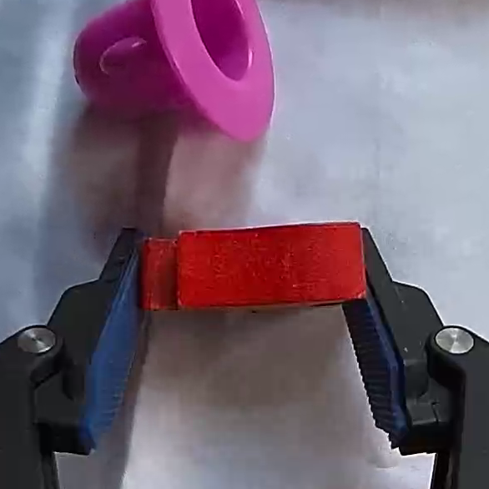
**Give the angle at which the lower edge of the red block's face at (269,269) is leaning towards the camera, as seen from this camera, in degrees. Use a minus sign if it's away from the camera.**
6

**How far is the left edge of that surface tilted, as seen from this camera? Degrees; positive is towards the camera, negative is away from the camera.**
0

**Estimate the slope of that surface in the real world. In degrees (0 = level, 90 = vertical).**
2 deg

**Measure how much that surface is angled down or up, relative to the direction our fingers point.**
up by 39 deg

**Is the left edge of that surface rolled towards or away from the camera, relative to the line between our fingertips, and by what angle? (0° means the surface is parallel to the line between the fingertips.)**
away by 3 deg

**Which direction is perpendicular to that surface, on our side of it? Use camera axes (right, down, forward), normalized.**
[-0.05, -0.16, -0.99]

